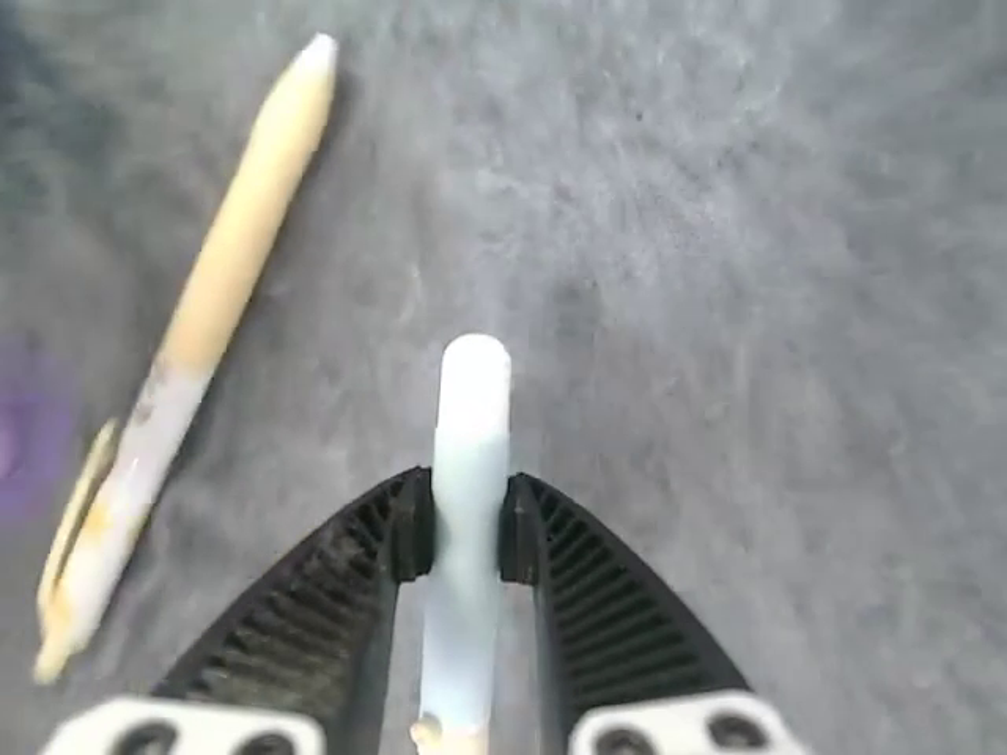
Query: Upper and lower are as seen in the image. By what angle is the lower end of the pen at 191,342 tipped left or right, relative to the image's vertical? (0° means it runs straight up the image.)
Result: 24 degrees left
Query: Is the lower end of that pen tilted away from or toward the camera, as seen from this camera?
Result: away from the camera
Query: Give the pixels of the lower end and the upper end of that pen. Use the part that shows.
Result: 37,681 and 330,38
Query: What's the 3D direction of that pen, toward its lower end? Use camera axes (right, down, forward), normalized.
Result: [-0.45, 0.88, 0.11]
